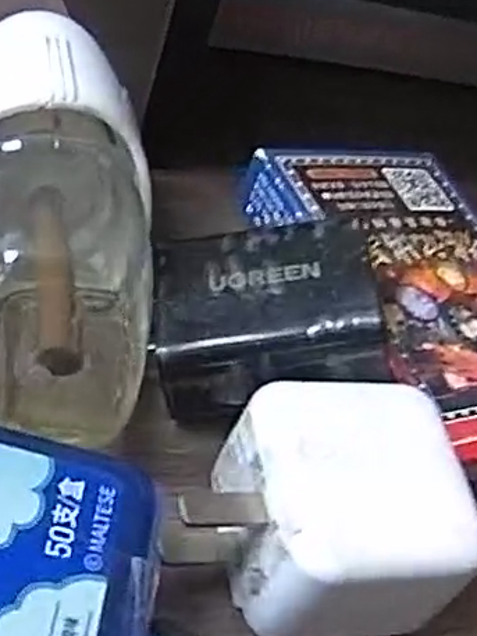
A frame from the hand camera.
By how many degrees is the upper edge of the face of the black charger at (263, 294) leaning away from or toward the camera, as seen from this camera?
42 deg away.

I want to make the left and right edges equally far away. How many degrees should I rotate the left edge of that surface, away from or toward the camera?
Turn it 8 deg toward the camera.

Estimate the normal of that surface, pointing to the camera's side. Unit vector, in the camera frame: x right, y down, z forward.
x=-0.12, y=-0.65, z=-0.75

